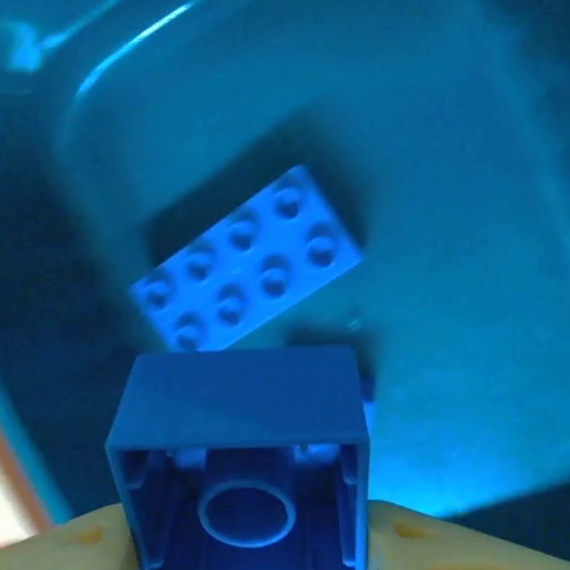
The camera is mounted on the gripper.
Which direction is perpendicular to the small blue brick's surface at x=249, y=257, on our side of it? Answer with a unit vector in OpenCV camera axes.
(-0.13, 0.14, -0.98)
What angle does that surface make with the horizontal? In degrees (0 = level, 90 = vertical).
5 degrees
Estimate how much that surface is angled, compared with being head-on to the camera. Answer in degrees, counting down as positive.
6
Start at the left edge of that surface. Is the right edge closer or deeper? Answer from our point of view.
Closer
